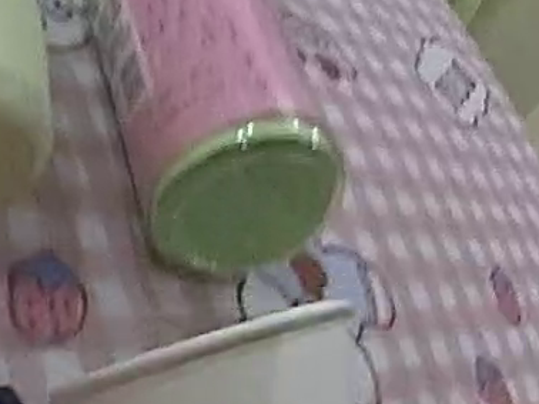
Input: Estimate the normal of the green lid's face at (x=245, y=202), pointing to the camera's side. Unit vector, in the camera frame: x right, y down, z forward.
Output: [0.32, 0.72, -0.62]
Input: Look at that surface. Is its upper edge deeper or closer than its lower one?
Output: Closer
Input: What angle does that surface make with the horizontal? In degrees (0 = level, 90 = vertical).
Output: 85 degrees
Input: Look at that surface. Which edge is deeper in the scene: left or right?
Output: The right edge
